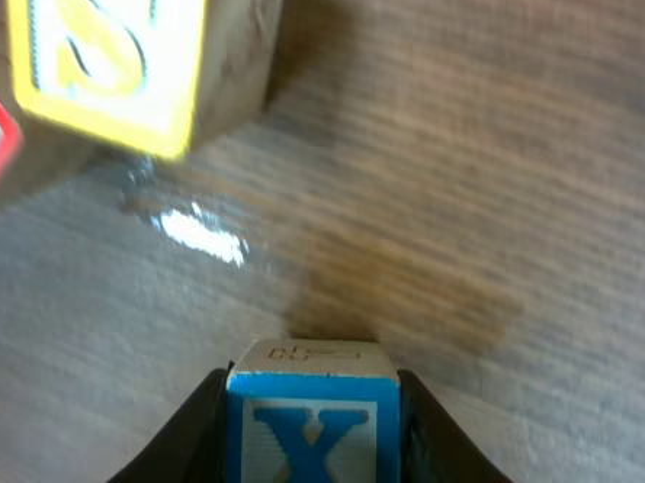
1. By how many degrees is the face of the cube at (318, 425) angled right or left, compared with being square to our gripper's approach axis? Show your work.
Normal (right, down, forward): x=-0.01, y=0.05, z=-1.00
Fingers: x=-0.01, y=-0.45, z=0.89
Result: Left by 2°
